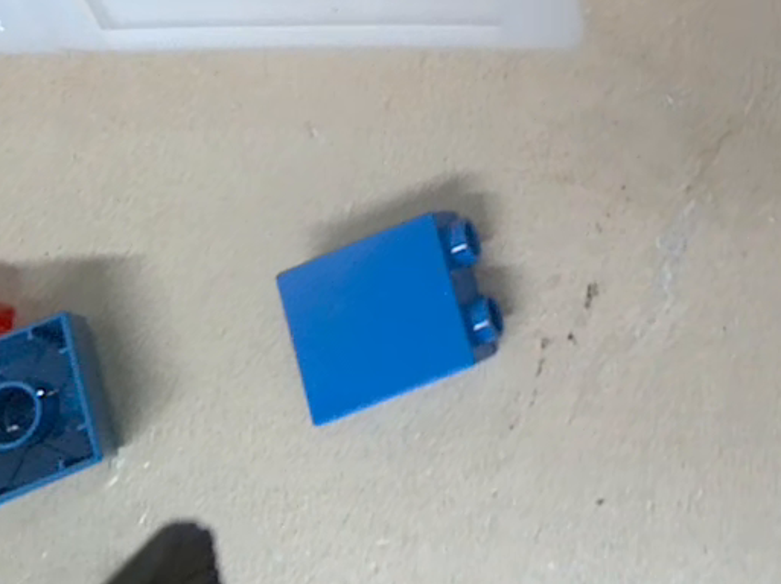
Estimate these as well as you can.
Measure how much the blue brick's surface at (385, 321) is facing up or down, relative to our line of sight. down by 6°
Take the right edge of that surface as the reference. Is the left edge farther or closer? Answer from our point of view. farther
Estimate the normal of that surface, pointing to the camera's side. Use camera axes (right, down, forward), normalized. [-0.38, 0.07, -0.92]
